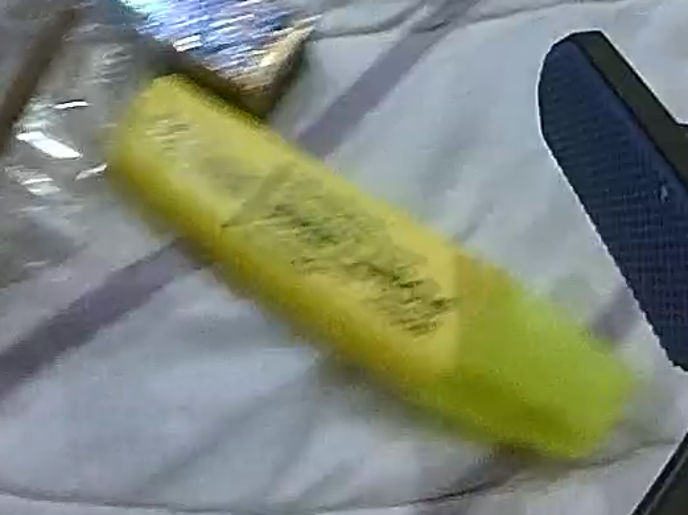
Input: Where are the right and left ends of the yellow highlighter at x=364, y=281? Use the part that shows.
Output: x=613, y=425 and x=125, y=110
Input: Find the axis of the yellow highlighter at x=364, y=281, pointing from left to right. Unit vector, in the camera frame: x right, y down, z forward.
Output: [0.81, 0.57, -0.13]
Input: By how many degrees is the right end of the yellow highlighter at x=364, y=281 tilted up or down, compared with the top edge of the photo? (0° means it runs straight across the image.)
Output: Down by 33°
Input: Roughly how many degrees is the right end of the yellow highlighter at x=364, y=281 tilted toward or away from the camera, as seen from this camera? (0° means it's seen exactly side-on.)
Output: Toward the camera by 6°
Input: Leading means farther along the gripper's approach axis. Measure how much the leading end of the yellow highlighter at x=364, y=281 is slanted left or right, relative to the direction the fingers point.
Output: Left by 50°
